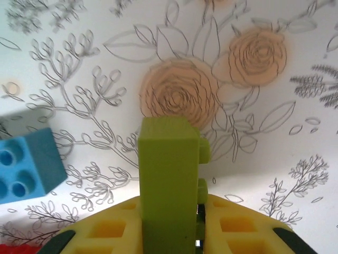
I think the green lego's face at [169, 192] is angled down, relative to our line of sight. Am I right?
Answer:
Yes.
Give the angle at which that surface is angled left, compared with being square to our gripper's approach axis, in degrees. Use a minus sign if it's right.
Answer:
-2
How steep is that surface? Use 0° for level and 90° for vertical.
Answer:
8°.
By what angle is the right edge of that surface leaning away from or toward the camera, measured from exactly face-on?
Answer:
Away by 2°.
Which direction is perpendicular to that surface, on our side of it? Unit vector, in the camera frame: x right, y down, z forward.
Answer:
x=0.04, y=0.25, z=-0.97
